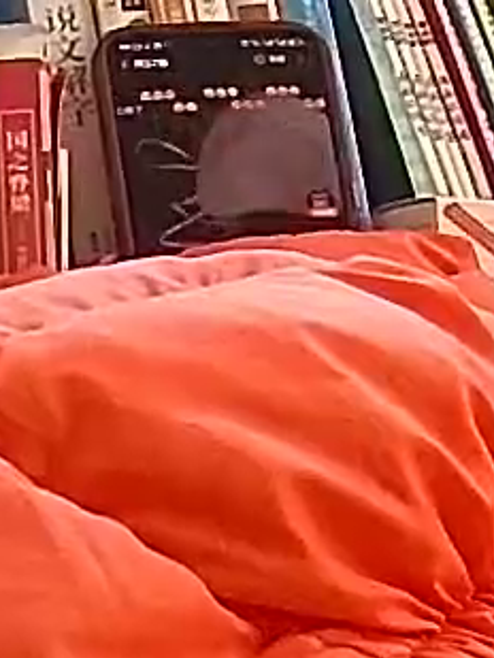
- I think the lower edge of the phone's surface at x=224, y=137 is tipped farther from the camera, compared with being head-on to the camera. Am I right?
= No.
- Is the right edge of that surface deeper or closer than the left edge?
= Deeper.
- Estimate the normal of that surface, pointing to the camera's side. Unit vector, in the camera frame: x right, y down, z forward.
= x=0.24, y=-0.27, z=-0.93
